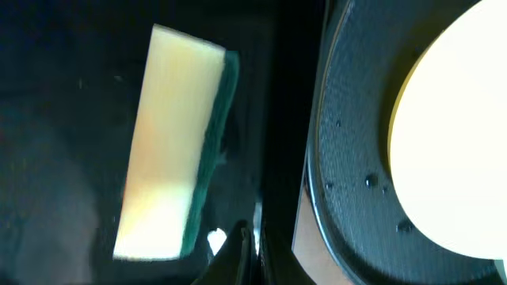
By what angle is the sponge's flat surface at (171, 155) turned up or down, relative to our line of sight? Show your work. Normal (right, down, forward): x=0.28, y=0.28, z=-0.92
Result: down by 19°
